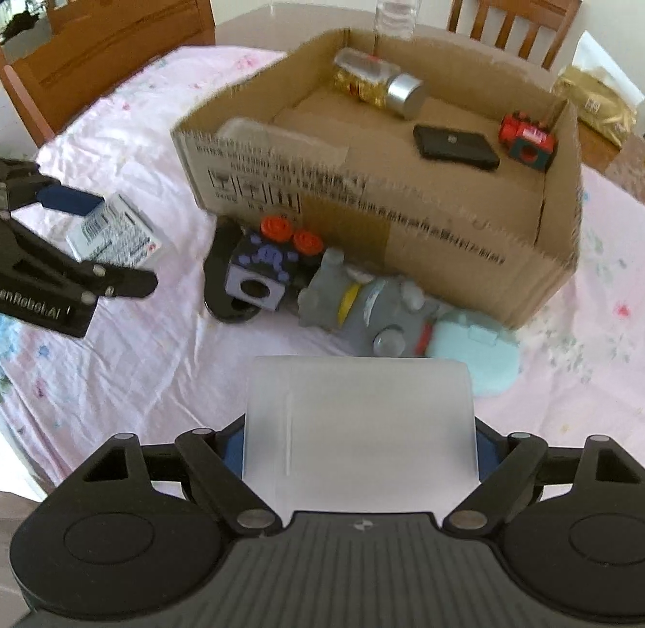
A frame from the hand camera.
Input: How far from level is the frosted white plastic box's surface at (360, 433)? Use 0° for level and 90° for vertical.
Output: 3 deg
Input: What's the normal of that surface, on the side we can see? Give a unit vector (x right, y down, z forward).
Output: x=-0.06, y=-0.43, z=-0.90
